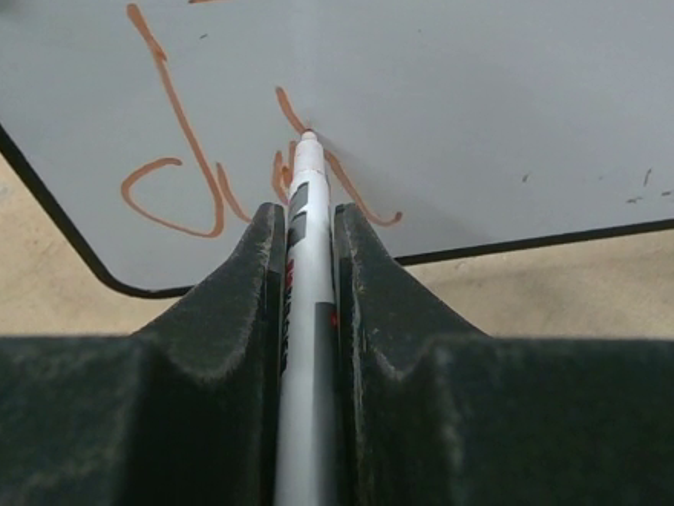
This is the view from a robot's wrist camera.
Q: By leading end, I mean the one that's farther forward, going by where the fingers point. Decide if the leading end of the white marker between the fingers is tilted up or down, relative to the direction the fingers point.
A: down
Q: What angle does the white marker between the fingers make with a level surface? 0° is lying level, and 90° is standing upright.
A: 37 degrees
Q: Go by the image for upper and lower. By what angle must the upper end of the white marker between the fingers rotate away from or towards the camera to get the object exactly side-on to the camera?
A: turn it 60 degrees towards the camera
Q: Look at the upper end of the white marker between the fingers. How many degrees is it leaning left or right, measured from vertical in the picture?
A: 0 degrees
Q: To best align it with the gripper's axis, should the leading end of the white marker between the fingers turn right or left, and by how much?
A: turn it 1 degree right
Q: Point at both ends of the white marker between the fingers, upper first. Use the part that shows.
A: (310, 131) and (309, 505)
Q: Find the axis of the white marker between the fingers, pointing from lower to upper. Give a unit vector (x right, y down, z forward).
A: x=-0.04, y=-0.51, z=0.86
